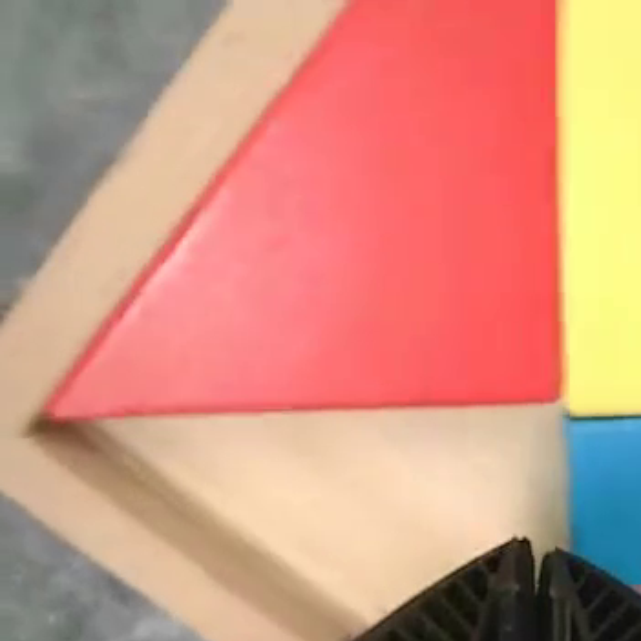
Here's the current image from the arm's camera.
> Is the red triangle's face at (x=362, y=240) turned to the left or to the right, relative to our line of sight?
left
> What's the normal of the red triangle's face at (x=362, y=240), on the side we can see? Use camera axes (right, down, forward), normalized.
[-0.29, 0.21, -0.93]
